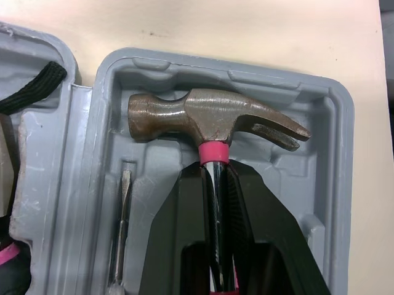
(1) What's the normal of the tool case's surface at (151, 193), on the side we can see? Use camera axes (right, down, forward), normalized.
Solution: x=0.07, y=-0.09, z=-0.99
